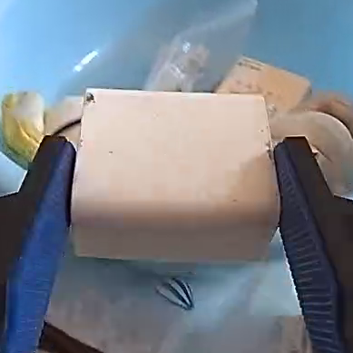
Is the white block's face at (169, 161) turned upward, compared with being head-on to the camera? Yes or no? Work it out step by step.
Normal (right, down, forward): (0.10, -0.59, -0.80)
Result: yes
